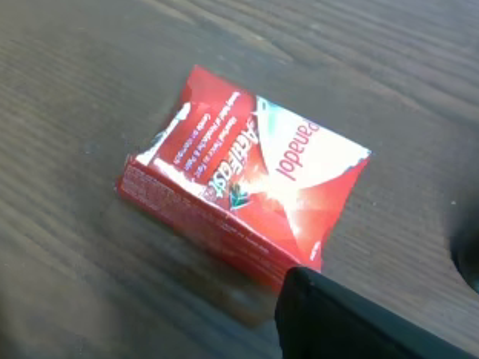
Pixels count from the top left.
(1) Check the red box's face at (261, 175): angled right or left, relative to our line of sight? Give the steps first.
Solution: Normal (right, down, forward): [0.34, -0.40, -0.85]
Result: right
